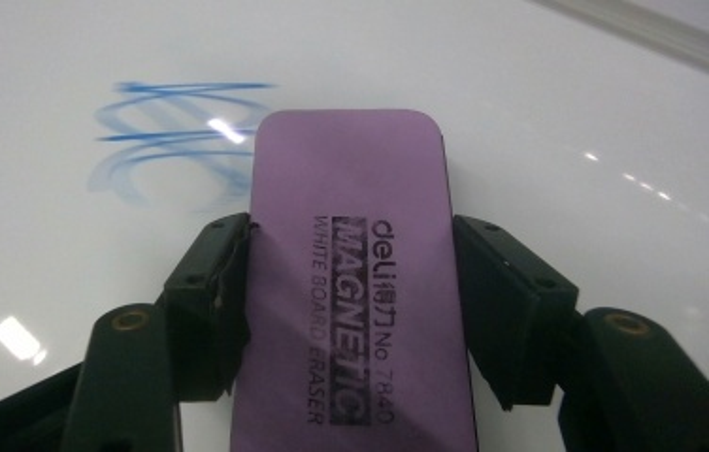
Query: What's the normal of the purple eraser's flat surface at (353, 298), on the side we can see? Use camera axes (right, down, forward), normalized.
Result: [0.05, -0.31, -0.95]
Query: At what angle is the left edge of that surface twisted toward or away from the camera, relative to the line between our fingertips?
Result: away from the camera by 4°
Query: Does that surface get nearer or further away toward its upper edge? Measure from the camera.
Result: further away
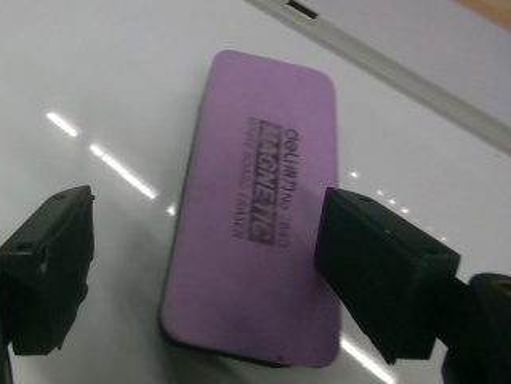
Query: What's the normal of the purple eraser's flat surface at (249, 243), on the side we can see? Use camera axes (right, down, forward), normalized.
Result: [0.29, -0.39, -0.87]
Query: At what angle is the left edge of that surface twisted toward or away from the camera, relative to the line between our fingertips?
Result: toward the camera by 4°
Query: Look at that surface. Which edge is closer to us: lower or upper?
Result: the lower edge
